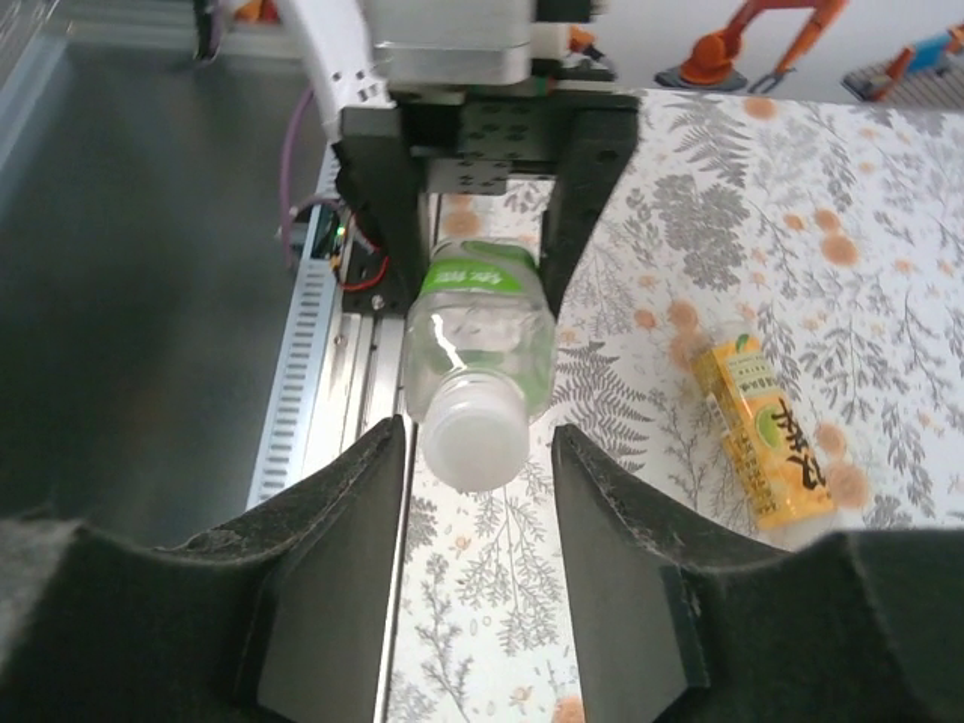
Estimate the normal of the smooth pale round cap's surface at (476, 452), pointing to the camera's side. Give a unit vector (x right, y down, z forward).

x=0.06, y=0.42, z=-0.91

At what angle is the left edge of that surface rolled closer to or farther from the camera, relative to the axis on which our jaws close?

4° closer.

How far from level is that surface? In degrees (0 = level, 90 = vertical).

51°.

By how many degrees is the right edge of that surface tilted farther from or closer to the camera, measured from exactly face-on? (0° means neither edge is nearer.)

4° farther.

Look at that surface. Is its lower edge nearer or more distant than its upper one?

More distant.

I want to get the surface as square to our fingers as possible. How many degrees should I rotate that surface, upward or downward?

Turn it 25° down.

